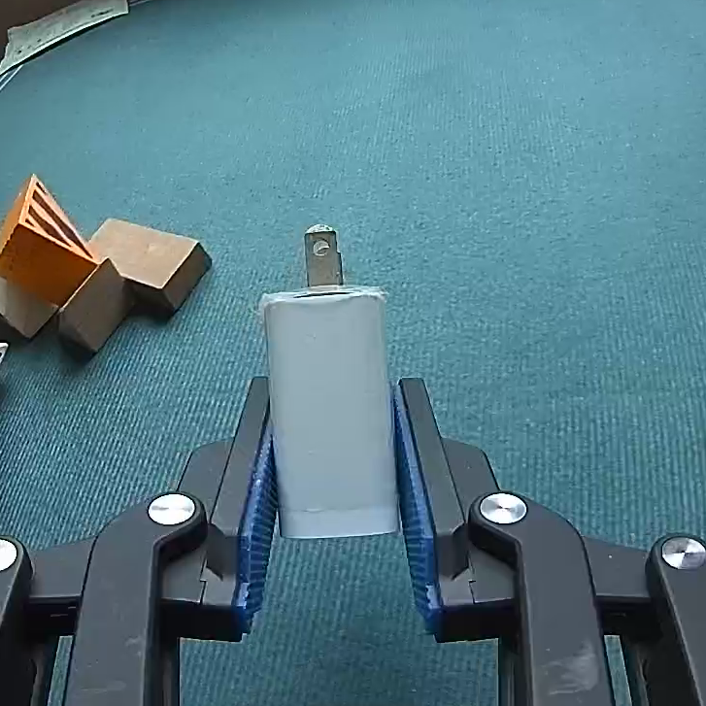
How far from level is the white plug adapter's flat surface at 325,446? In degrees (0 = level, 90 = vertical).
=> 28 degrees
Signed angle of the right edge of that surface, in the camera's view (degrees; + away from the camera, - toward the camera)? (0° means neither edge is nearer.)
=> -5
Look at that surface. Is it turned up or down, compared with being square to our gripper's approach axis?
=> Up
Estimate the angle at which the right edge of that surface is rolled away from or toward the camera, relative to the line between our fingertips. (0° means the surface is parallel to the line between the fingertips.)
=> Toward by 3 degrees
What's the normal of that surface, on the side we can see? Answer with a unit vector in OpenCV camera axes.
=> (-0.04, -0.12, -0.99)
